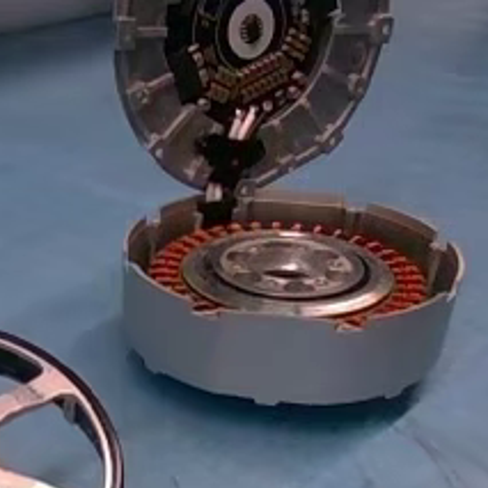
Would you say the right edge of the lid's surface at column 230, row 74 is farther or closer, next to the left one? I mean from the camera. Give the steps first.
Normal (right, down, forward): x=0.22, y=0.29, z=-0.93
Result: Farther.

